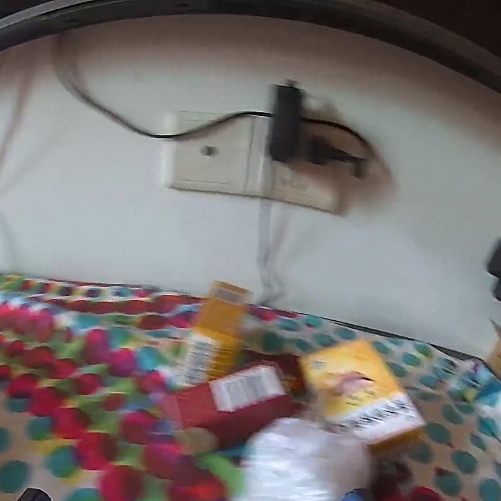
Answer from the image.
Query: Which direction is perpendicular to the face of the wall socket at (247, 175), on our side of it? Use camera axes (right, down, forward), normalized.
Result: (-0.06, 0.26, -0.96)
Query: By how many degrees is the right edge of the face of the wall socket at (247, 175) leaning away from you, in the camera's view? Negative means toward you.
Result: -4
